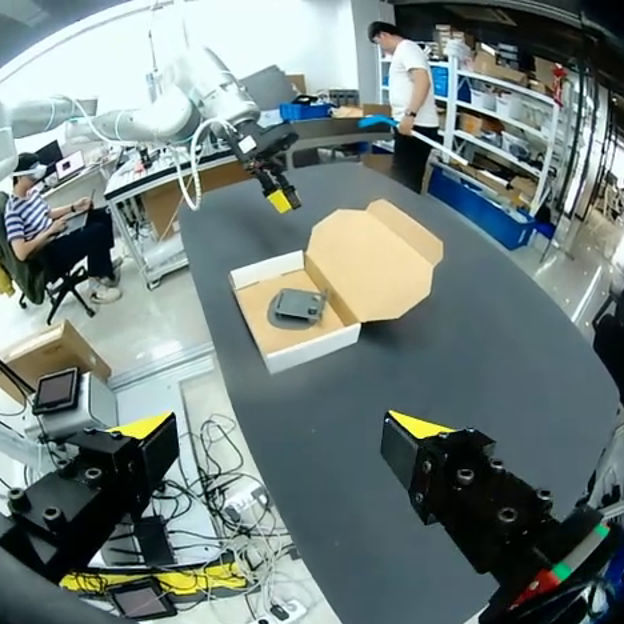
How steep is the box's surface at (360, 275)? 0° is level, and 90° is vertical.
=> 24°.
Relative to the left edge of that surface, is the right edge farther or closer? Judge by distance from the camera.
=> Closer.
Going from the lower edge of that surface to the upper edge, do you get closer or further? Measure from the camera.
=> Further.
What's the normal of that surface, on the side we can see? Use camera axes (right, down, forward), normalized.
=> [-0.38, -0.49, -0.79]
